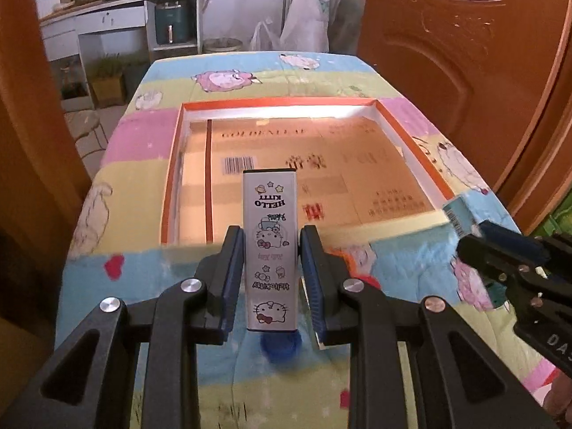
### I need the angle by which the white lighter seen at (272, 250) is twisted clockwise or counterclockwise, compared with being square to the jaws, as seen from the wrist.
CCW by 2°.

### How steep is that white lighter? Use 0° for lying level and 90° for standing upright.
32°.

